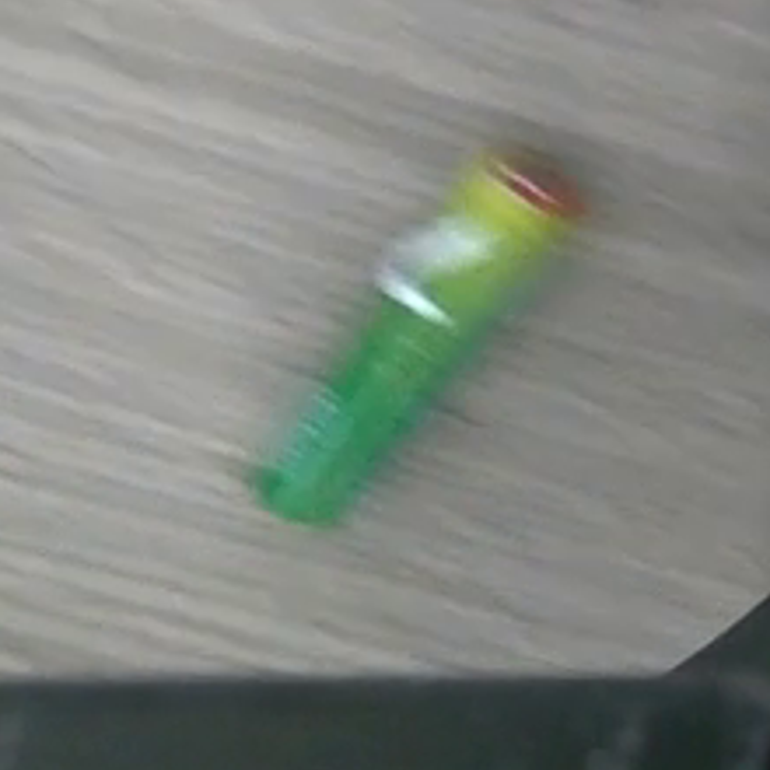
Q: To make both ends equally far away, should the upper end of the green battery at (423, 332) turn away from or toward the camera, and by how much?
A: turn it 25° away from the camera
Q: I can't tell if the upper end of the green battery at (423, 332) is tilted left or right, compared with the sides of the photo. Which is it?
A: right
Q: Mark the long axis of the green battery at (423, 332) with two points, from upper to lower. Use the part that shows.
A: (559, 162) and (276, 515)
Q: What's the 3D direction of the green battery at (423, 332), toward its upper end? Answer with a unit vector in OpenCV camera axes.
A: x=0.53, y=-0.72, z=-0.45
